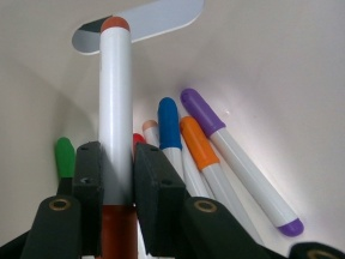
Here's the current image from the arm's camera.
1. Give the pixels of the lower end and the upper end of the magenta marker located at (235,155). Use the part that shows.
(295,235) and (185,89)
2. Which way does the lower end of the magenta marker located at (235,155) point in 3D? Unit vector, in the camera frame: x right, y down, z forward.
x=0.55, y=0.82, z=-0.17
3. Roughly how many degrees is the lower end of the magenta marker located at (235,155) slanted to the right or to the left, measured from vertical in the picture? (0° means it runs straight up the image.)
37° right.
